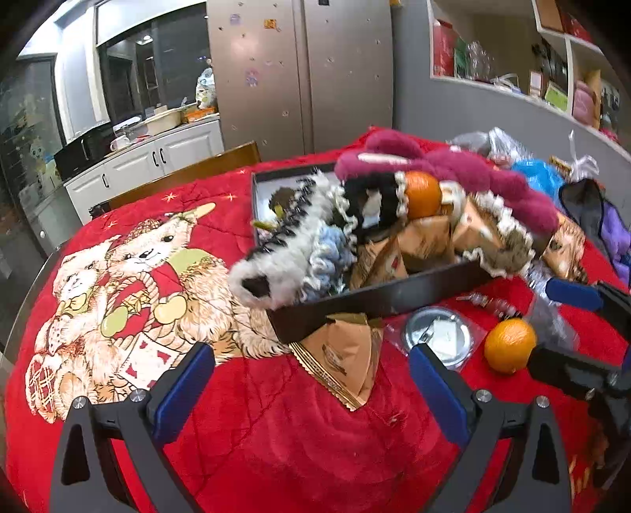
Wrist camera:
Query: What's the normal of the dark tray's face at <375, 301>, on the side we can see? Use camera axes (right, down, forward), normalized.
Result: [0.25, 0.64, -0.73]
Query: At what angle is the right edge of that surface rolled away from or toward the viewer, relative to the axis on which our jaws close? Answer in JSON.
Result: {"direction": "away", "degrees": 13}
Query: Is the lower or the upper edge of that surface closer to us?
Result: the upper edge
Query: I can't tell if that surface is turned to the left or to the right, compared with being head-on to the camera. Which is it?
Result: right
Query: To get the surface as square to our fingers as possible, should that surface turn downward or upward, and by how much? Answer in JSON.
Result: {"turn": "up", "degrees": 29}
